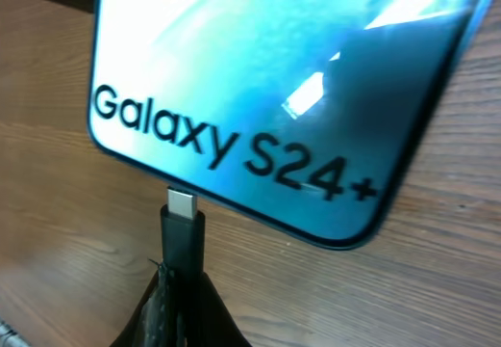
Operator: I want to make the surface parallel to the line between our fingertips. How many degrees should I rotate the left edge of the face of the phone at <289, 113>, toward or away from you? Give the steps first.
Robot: Normal (right, down, forward): (-0.31, 0.18, -0.93)
Line between the fingertips: (0.98, 0.01, 0.18)
Result: turn it toward me by 28°
